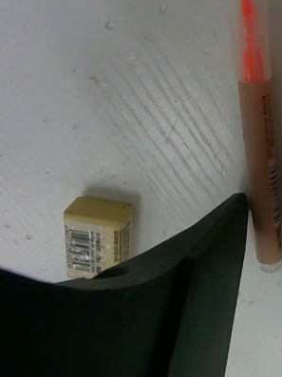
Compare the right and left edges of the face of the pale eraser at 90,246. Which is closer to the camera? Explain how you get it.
Normal (right, down, forward): x=-0.34, y=0.49, z=-0.80
Result: right
